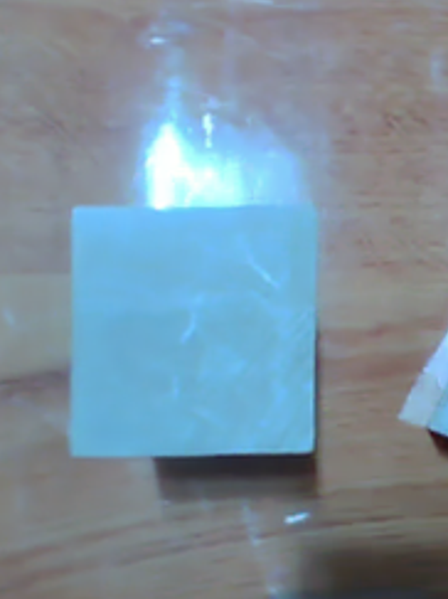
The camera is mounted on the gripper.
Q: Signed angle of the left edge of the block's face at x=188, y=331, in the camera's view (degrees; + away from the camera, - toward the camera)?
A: 4
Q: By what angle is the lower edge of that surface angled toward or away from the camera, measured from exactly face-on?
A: Toward by 1°.
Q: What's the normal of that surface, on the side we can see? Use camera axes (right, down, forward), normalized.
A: [-0.04, -0.05, -1.00]
